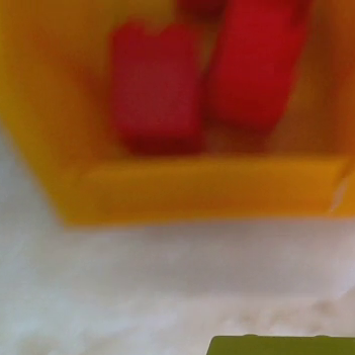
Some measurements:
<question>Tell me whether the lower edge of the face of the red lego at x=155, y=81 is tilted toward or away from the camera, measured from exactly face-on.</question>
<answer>Toward.</answer>
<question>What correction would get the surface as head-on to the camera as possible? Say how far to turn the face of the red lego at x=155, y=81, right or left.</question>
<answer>Turn it right by 11°.</answer>
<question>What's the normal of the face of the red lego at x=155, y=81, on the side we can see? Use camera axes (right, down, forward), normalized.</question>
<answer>[-0.14, -0.14, -0.98]</answer>
